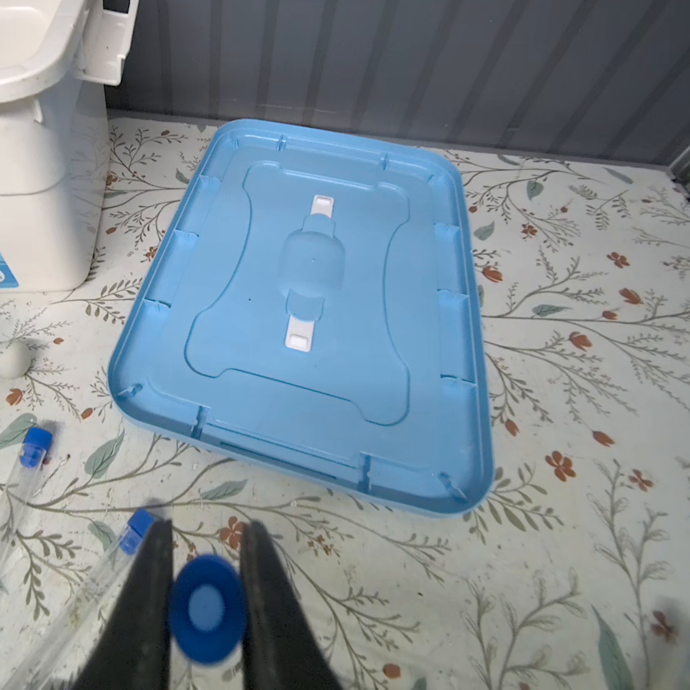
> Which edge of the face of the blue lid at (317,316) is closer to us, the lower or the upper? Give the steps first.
Normal (right, down, forward): x=0.26, y=-0.53, z=-0.81
Result: lower
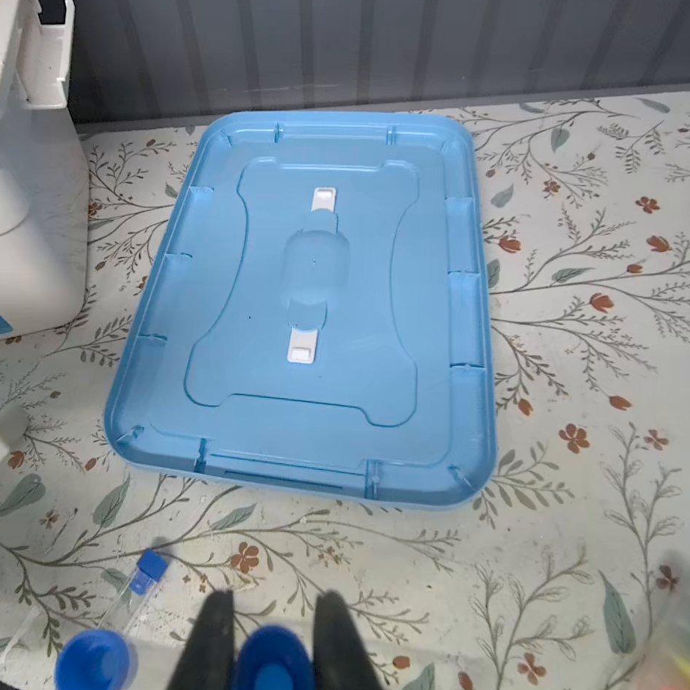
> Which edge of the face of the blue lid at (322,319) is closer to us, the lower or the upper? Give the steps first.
Normal (right, down, forward): x=0.02, y=-0.54, z=-0.84
Result: lower
